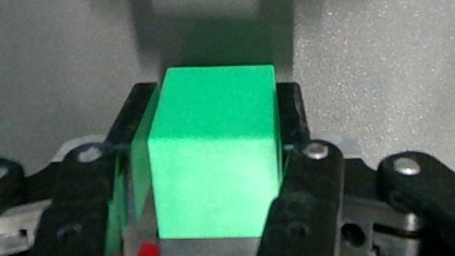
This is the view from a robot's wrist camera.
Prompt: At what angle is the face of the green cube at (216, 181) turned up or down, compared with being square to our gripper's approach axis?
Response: Down by 9°.

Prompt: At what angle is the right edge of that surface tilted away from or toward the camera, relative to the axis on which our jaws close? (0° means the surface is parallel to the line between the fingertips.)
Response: Toward the camera by 2°.

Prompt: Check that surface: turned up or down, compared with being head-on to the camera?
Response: Down.

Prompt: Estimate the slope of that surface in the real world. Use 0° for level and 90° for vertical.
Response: 7°.

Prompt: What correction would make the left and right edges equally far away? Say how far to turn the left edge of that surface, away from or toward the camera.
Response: Turn it toward the camera by 7°.

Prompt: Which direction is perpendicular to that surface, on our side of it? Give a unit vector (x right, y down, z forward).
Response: (-0.07, 0.56, -0.82)

